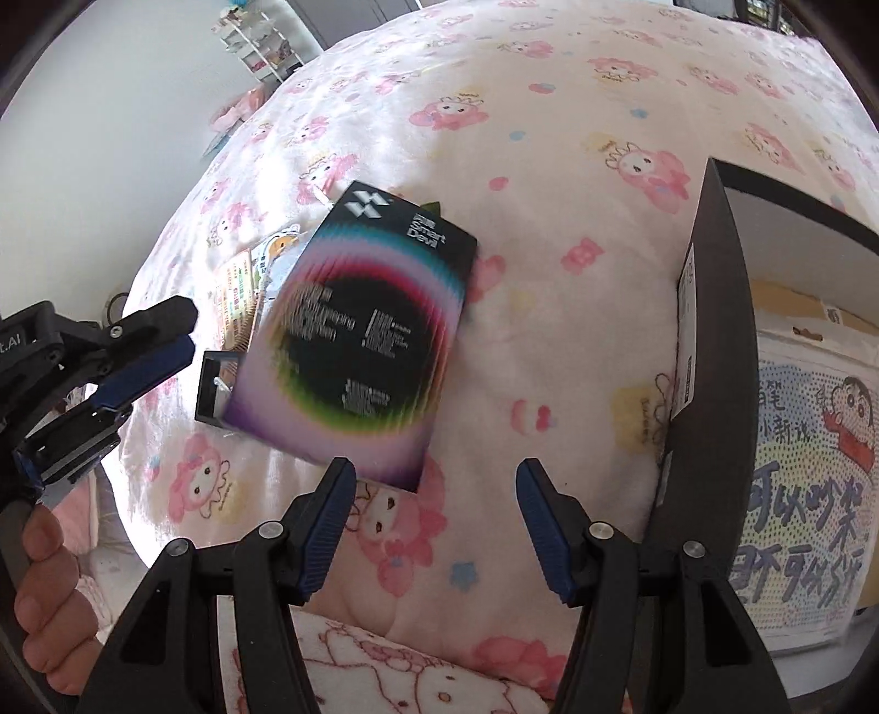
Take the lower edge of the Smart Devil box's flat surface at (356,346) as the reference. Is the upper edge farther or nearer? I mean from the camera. Farther
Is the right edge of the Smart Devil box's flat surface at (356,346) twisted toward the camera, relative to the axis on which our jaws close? Nope
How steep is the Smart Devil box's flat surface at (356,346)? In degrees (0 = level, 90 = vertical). 39°
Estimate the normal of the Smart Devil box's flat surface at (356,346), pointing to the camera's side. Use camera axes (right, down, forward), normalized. [0.35, -0.20, -0.91]
